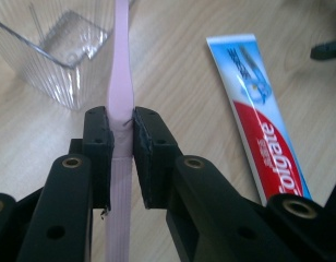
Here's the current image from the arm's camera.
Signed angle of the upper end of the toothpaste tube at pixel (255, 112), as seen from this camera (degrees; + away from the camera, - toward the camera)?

18

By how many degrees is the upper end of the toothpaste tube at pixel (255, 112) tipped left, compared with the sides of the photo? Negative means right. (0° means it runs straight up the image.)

18

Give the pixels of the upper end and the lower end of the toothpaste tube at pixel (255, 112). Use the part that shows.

(227, 28) and (284, 202)

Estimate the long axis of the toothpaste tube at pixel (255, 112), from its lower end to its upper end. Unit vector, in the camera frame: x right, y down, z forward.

[-0.18, -0.94, 0.29]

